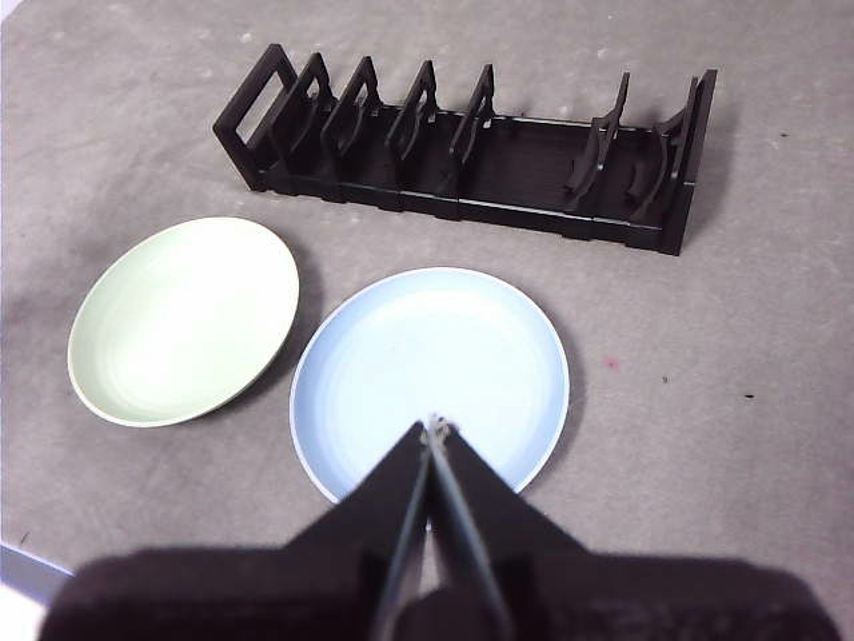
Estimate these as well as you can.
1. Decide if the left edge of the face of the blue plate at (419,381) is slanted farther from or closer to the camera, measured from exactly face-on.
Farther
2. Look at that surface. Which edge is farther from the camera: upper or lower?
Upper
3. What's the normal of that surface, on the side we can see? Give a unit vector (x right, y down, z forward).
x=-0.20, y=-0.50, z=-0.84
